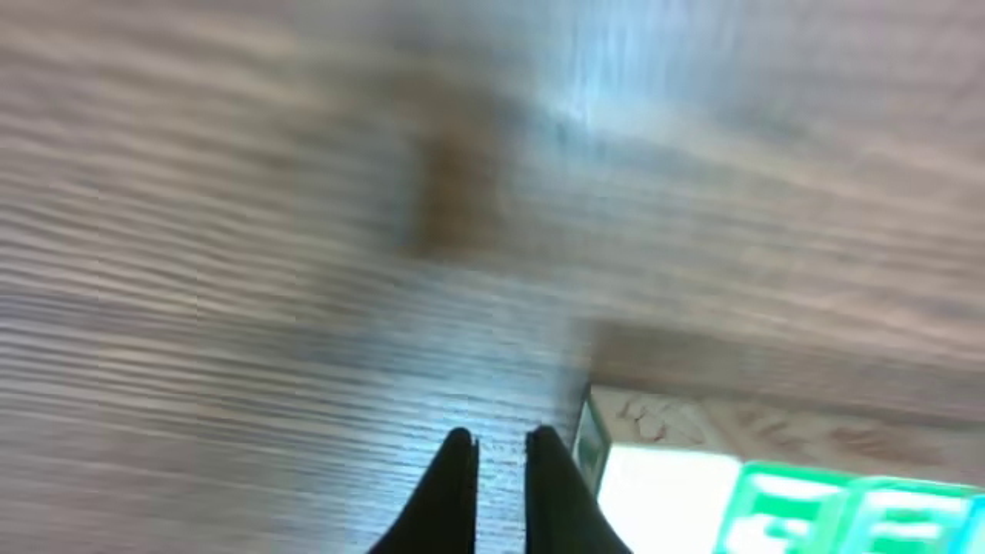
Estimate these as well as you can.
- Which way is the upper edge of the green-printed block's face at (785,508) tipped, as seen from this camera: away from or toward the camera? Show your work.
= Normal (right, down, forward): x=0.02, y=0.24, z=-0.97
Result: Toward.
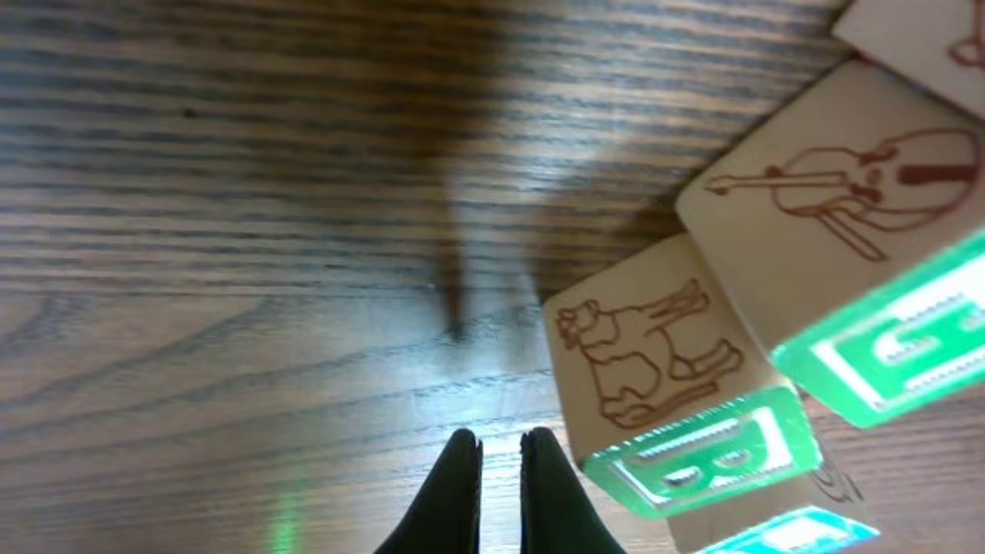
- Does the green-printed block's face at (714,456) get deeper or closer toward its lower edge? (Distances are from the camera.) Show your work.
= Normal (right, down, forward): x=0.04, y=0.61, z=-0.79
Result: Deeper.
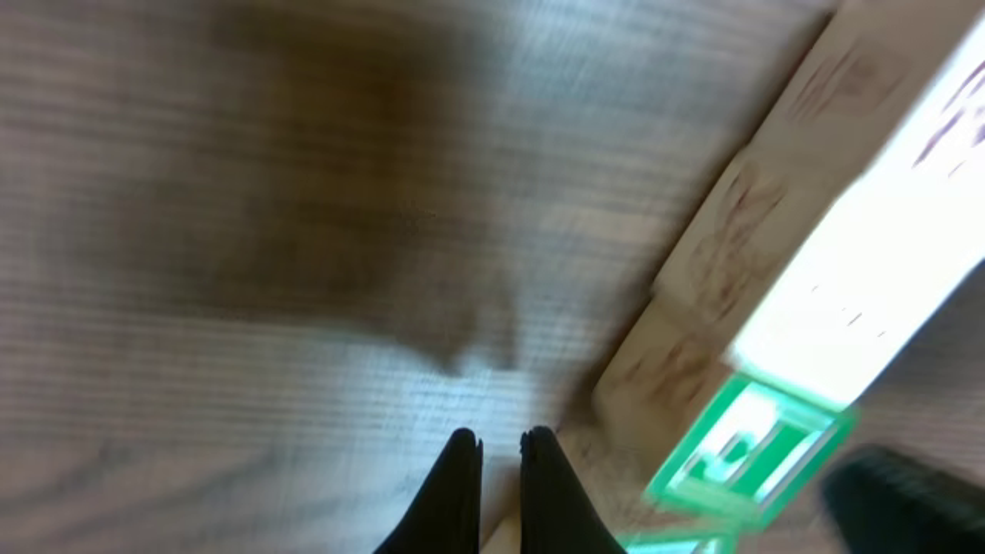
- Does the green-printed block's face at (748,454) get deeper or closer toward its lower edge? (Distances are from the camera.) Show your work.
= Normal (right, down, forward): x=0.11, y=0.38, z=-0.92
Result: Deeper.
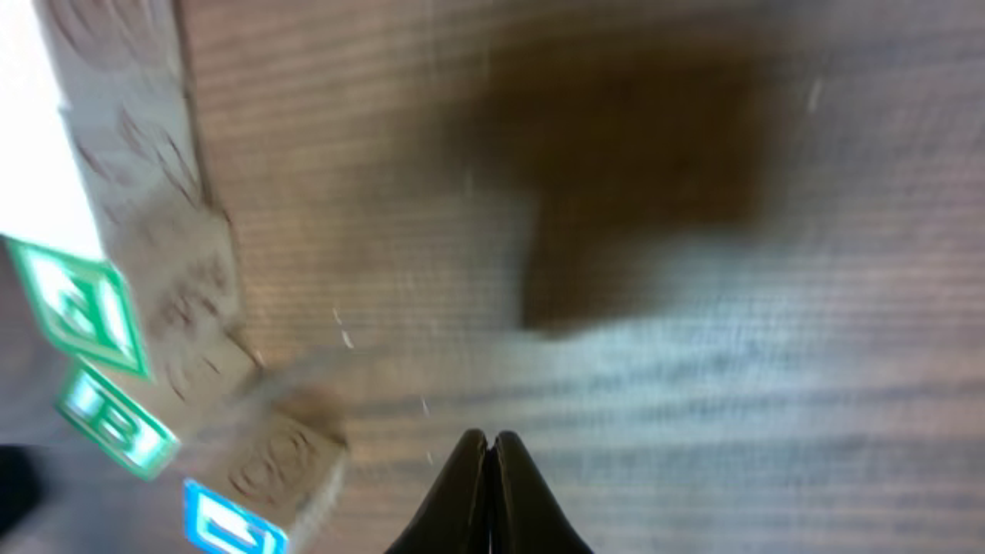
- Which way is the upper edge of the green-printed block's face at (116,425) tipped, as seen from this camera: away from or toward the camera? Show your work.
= Normal (right, down, forward): x=-0.27, y=0.45, z=-0.85
Result: Toward.
